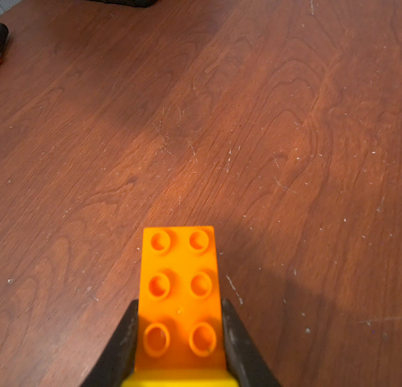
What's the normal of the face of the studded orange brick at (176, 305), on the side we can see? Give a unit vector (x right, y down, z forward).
(0.05, -0.51, -0.86)
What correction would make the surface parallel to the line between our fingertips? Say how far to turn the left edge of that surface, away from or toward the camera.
turn it 1° toward the camera
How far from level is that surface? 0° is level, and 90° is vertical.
8°
